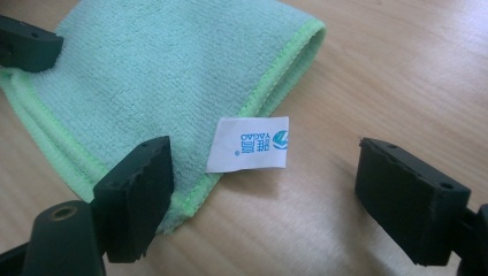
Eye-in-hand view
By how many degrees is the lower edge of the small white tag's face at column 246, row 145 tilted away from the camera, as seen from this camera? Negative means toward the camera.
-5
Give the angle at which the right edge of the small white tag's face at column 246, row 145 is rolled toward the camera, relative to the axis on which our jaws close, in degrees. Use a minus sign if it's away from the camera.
7
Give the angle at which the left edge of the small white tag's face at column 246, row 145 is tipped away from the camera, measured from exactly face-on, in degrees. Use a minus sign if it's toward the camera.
6
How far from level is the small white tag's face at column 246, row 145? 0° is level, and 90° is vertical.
22 deg
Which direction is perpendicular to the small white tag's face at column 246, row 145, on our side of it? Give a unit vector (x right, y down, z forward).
[-0.12, -0.11, -0.99]
